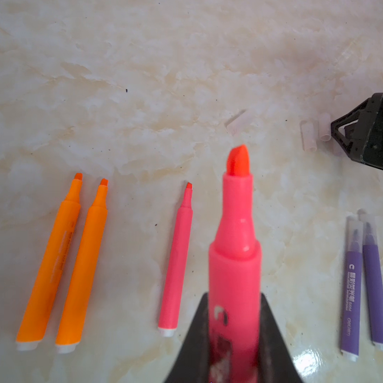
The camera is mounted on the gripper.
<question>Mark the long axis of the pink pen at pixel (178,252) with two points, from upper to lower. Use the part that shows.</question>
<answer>(189,183) and (165,336)</answer>
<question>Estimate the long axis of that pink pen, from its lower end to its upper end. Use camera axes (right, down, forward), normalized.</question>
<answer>(0.14, -0.94, 0.30)</answer>
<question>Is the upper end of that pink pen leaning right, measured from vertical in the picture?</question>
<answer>yep</answer>
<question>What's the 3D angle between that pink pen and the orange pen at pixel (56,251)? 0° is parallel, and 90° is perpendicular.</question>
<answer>3°</answer>
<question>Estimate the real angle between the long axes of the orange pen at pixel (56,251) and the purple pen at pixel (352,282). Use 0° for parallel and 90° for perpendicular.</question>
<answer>15°</answer>
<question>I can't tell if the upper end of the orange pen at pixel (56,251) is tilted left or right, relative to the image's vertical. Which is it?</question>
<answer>right</answer>
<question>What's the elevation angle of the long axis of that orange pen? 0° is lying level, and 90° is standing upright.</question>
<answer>1°</answer>
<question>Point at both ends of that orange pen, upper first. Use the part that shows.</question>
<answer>(80,173) and (26,350)</answer>
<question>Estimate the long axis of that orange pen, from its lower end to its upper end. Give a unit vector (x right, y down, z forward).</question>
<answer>(0.10, -0.94, 0.32)</answer>
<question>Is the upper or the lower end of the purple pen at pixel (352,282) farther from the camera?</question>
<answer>upper</answer>
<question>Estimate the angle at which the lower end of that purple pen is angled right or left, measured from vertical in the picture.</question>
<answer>2° left</answer>
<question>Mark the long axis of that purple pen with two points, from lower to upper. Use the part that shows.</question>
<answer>(349,359) and (355,216)</answer>
